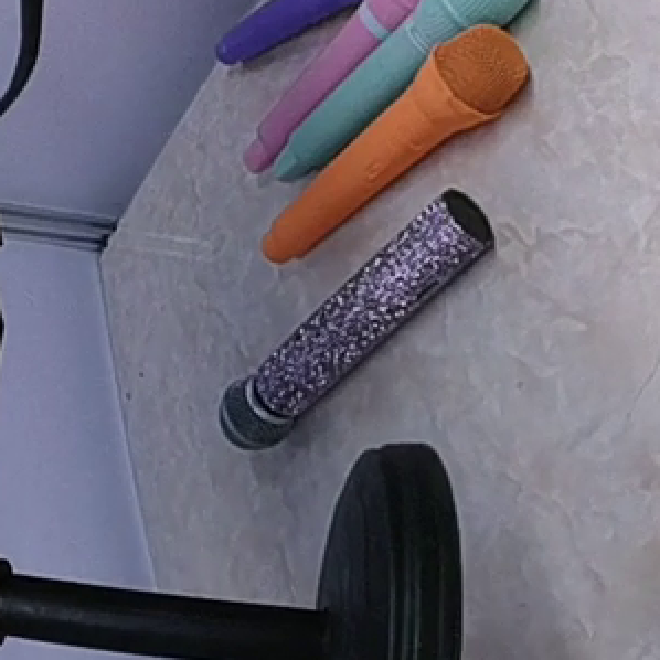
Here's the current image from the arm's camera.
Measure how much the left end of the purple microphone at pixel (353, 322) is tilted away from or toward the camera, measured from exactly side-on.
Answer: Away from the camera by 37 degrees.
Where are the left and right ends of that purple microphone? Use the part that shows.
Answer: (230, 440) and (478, 207)
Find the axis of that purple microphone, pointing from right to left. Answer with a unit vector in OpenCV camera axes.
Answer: x=-0.58, y=0.56, z=0.59
